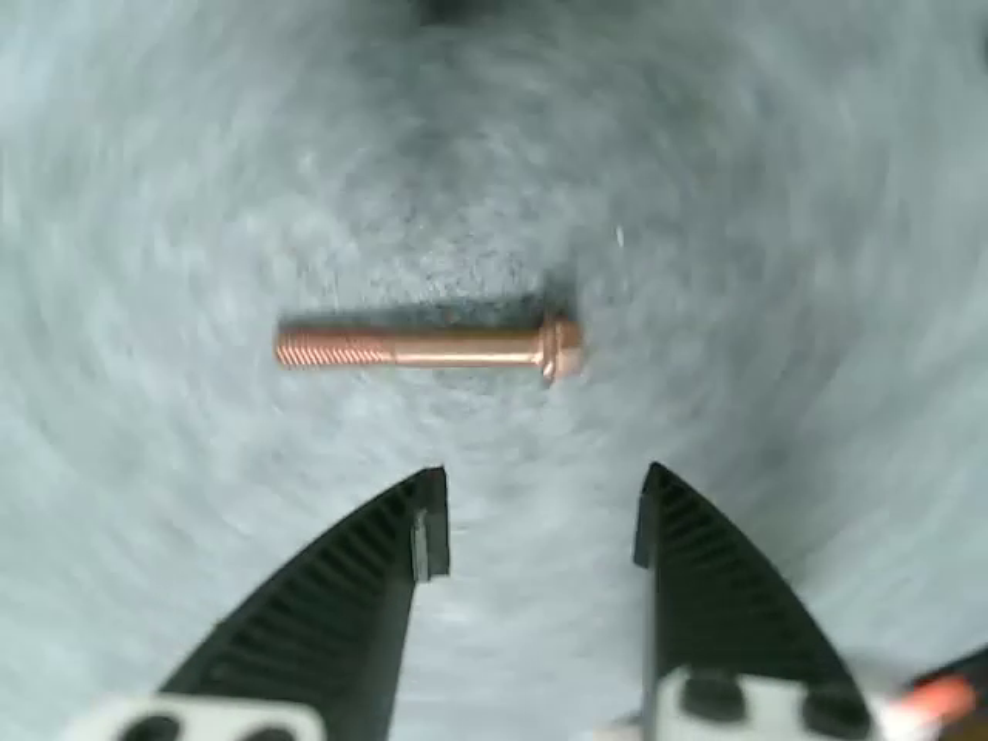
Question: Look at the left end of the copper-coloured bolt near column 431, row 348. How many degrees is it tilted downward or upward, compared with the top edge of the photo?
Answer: 0 degrees

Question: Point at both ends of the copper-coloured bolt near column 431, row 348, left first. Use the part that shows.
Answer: column 275, row 348 and column 581, row 348

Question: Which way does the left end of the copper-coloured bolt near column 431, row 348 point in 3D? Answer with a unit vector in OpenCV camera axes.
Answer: [-1.00, 0.00, -0.02]

